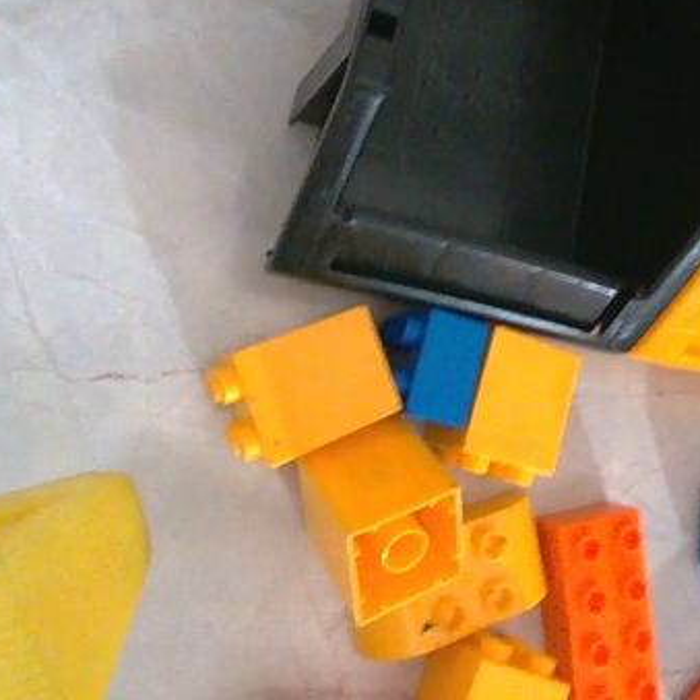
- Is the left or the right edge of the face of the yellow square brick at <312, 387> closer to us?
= The left edge
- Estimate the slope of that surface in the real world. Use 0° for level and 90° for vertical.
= 2°
